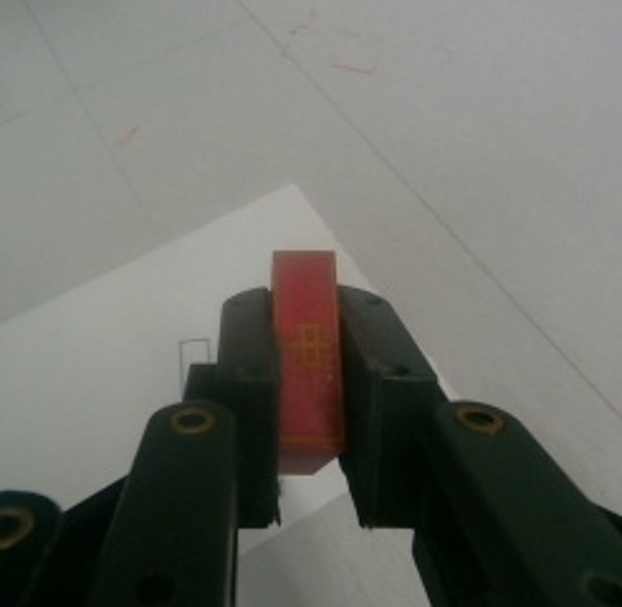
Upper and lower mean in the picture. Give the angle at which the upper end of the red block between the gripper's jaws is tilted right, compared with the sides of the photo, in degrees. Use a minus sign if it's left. -3
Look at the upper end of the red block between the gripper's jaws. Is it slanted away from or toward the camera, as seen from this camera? away
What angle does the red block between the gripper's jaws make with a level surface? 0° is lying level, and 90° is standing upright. 1 deg
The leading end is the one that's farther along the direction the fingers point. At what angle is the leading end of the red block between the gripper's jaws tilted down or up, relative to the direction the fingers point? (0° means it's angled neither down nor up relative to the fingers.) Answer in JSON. {"direction": "up", "degrees": 43}
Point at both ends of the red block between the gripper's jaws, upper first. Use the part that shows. (302, 250) and (313, 474)
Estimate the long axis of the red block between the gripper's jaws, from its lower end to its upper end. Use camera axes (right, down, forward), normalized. [-0.05, -0.87, 0.49]
